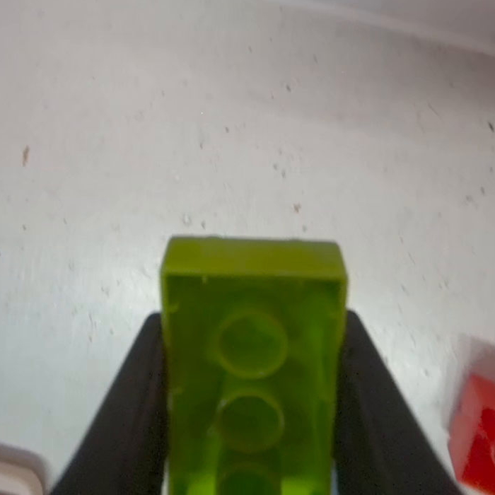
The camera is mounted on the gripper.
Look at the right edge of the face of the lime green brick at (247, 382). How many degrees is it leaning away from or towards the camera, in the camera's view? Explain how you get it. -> Normal (right, down, forward): x=-0.03, y=0.42, z=-0.91
Result: Towards the camera by 2 degrees
